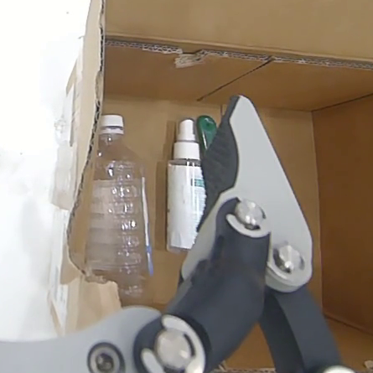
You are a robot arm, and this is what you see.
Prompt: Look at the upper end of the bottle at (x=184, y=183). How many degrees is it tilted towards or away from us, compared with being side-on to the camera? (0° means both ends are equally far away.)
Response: 4° away

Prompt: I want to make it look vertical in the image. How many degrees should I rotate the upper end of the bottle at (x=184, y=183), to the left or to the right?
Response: turn it 3° left

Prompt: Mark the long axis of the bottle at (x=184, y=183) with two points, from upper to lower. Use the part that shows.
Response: (x=188, y=119) and (x=180, y=251)

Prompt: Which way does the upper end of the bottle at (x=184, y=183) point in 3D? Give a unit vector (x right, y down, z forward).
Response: x=0.09, y=-0.99, z=0.06

